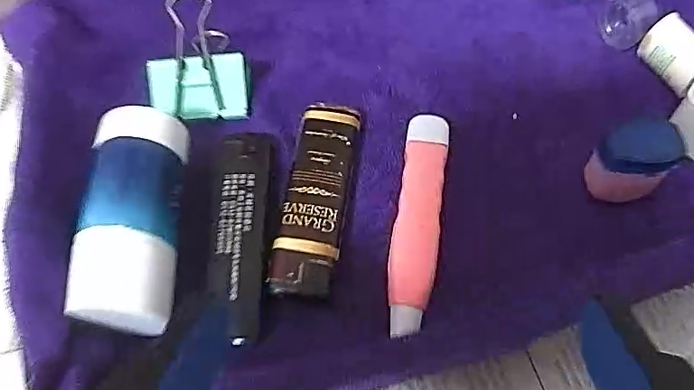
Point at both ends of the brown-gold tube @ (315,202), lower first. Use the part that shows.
(300,299) and (332,105)

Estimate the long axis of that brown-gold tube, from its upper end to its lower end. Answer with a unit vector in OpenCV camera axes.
[-0.12, 0.87, -0.48]

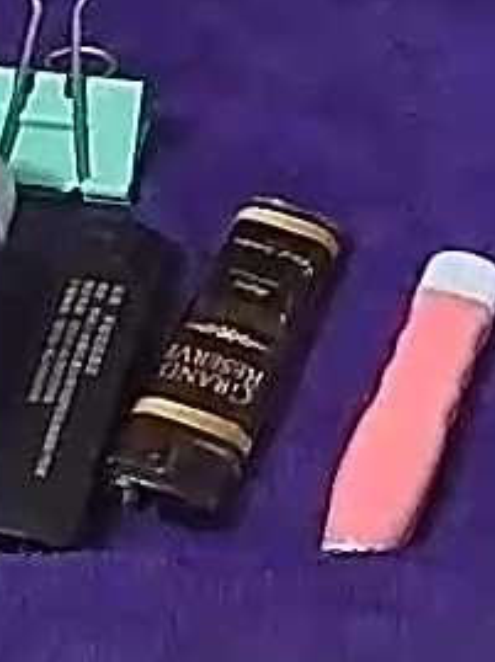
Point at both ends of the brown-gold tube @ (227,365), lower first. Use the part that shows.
(152,522) and (304,209)

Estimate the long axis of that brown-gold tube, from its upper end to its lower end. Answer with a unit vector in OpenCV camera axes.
[-0.33, 0.69, -0.64]

